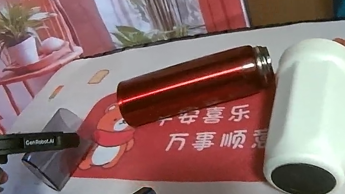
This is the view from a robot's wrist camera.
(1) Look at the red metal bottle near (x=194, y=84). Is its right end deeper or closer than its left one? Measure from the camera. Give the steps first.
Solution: Ends: right (x=271, y=62); left (x=119, y=108)
Axis, left to right (right, down, forward): (0.93, -0.28, -0.24)
Result: Closer.
